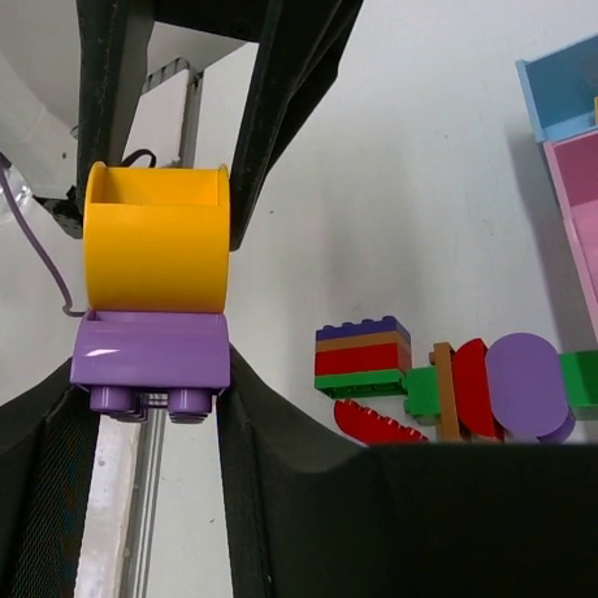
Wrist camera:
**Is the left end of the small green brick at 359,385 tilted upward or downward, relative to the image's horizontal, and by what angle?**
downward by 4°

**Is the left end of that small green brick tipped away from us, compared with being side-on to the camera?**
yep

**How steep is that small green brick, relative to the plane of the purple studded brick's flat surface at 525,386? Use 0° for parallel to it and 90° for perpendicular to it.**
4°

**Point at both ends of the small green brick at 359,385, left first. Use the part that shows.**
315,388 and 404,382

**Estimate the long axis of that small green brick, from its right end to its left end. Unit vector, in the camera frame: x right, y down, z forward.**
[-0.91, 0.16, 0.37]

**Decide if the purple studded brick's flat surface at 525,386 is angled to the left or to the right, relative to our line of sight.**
to the left

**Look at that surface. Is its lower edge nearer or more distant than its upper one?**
nearer

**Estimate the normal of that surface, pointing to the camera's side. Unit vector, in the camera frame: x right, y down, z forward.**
[-0.47, -0.41, -0.78]

